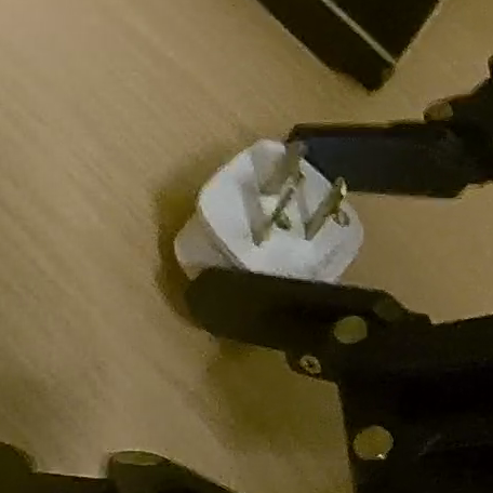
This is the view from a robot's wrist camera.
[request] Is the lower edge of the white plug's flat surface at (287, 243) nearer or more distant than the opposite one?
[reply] Nearer
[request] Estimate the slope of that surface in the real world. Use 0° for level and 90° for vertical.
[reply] 7 degrees
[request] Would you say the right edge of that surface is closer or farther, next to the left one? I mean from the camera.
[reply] Farther
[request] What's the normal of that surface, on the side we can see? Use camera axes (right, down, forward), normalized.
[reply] (0.40, -0.54, -0.74)
